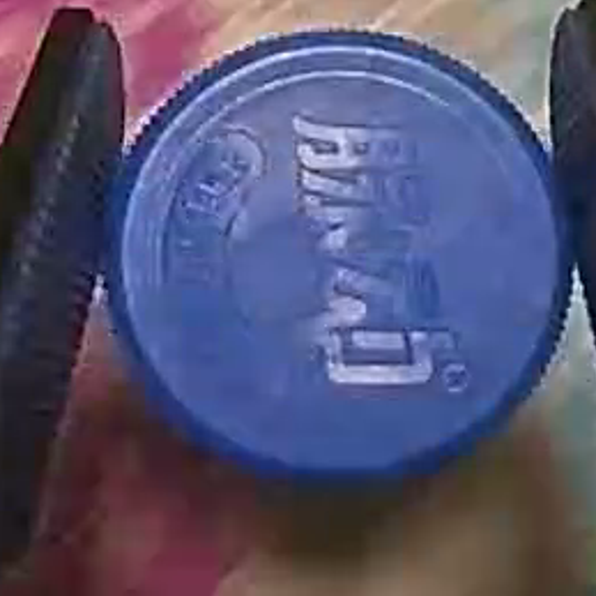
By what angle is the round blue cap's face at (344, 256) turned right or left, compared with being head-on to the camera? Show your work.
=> Normal (right, down, forward): (-0.05, -0.02, -1.00)
Result: 1° left
